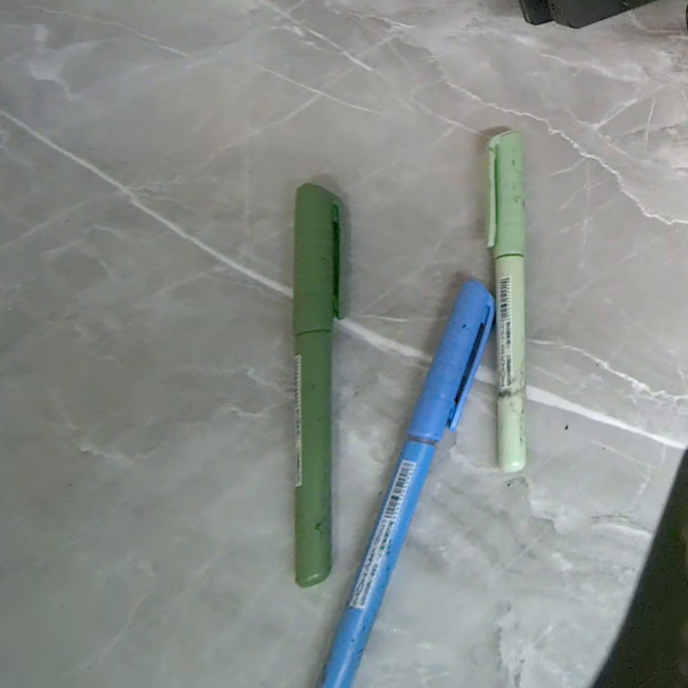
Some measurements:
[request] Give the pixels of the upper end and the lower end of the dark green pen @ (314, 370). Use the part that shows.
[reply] (319, 183) and (308, 586)
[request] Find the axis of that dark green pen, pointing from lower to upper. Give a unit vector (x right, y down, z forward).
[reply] x=-0.06, y=-0.98, z=0.17
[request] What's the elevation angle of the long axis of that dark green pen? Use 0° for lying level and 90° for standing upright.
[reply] 1 degree
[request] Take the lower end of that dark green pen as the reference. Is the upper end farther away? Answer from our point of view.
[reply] yes
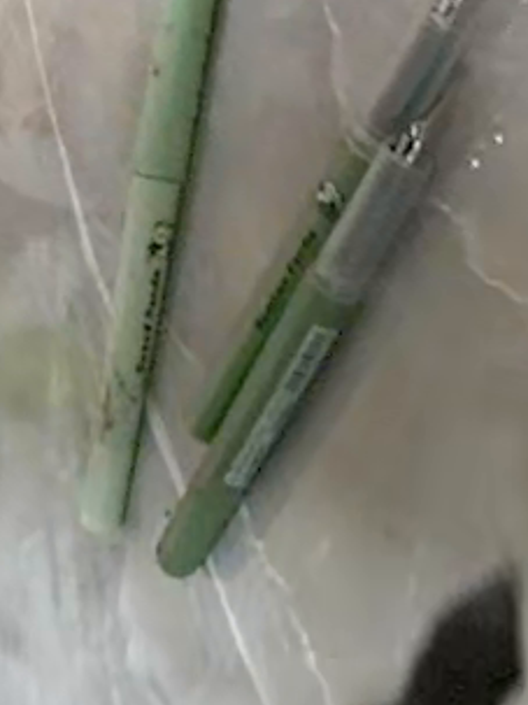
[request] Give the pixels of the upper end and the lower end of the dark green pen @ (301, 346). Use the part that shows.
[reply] (428, 126) and (169, 576)
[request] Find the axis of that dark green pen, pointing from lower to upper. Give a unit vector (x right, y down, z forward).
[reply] x=0.43, y=-0.72, z=-0.54
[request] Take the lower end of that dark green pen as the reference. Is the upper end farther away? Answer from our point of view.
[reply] no
